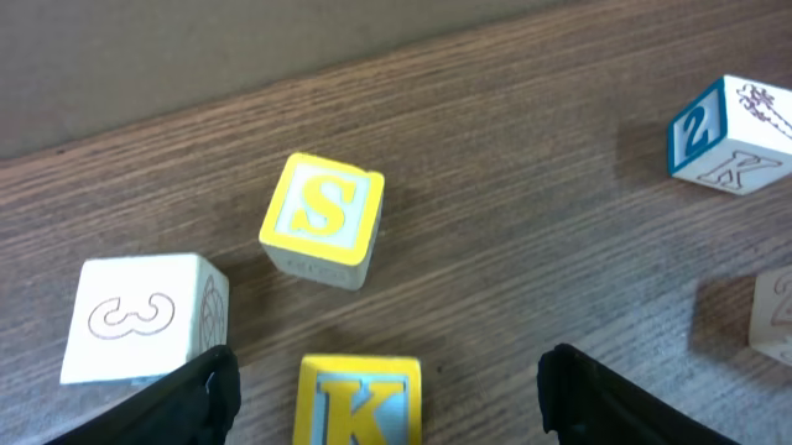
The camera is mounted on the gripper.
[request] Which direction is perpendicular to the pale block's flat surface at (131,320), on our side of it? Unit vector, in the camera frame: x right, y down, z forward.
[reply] (0.11, -0.37, -0.92)
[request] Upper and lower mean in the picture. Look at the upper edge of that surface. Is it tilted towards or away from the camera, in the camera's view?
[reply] away from the camera
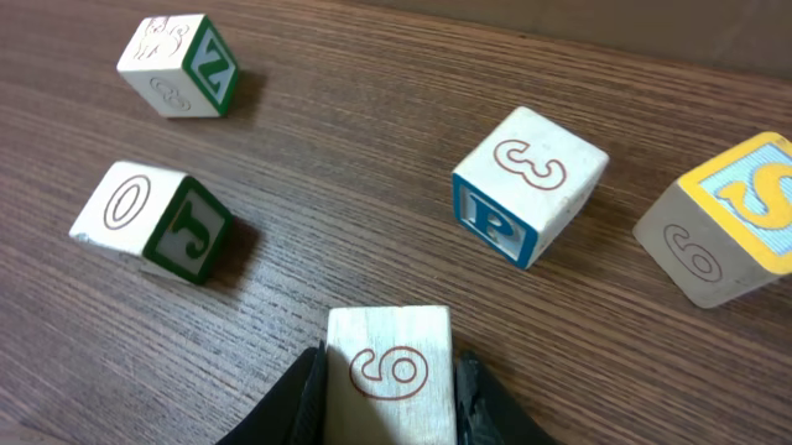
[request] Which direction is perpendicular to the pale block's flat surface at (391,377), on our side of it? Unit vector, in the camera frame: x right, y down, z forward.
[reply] (-0.06, -0.44, -0.90)
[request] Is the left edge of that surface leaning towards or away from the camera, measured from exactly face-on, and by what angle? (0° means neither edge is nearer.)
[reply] away from the camera by 4°
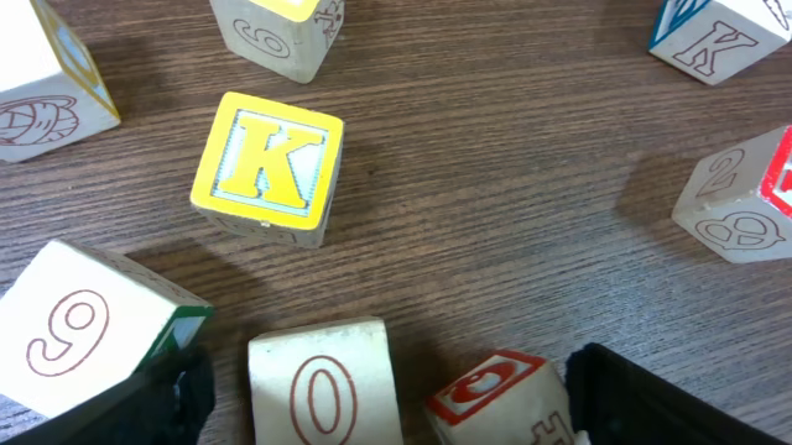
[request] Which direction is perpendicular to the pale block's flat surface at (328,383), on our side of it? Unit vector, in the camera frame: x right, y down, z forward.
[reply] (0.16, -0.22, -0.96)
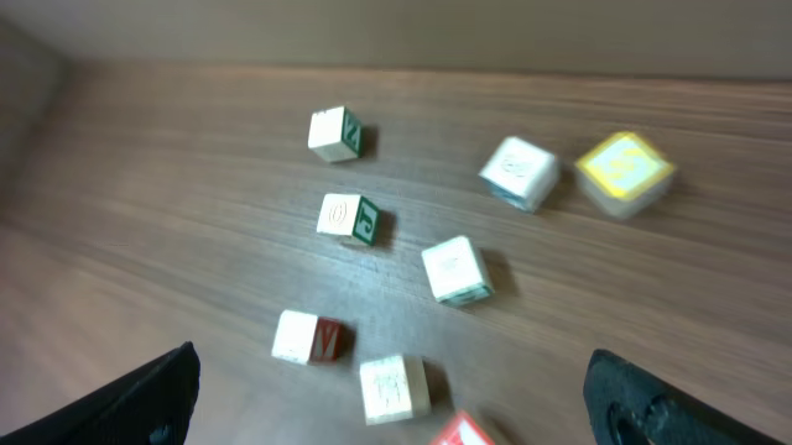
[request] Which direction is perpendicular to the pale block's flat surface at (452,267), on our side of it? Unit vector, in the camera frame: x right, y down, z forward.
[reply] (-0.41, -0.30, -0.86)
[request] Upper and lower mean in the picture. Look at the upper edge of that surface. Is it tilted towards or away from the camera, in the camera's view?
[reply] away from the camera
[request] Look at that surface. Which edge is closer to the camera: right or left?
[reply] the right edge
